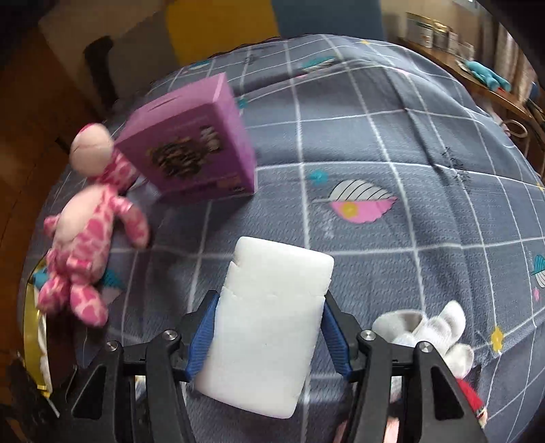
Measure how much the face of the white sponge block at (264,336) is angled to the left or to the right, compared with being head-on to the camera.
left by 8 deg
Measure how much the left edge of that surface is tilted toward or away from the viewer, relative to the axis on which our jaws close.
away by 7 deg
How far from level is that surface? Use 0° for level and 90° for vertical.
7 deg
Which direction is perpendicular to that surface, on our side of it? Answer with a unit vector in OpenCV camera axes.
x=-0.10, y=-0.42, z=-0.90
